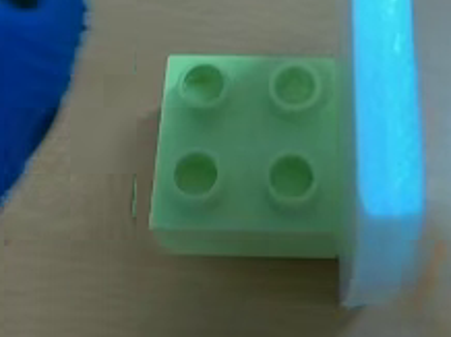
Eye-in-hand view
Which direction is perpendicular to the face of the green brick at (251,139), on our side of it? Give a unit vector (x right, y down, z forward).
[-0.06, -0.26, -0.96]
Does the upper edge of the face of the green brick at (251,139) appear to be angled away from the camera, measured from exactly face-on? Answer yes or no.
Yes.
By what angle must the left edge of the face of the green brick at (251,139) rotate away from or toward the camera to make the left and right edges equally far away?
Turn it 2° toward the camera.
